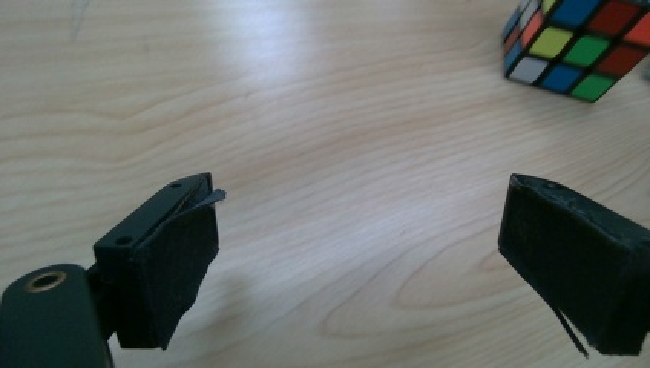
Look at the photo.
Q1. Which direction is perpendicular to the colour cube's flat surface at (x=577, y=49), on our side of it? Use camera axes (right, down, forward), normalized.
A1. [-0.33, 0.77, -0.55]

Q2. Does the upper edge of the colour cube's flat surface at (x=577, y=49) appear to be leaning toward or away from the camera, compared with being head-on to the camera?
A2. Toward the camera

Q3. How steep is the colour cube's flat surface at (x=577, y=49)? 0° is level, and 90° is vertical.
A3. 90 deg

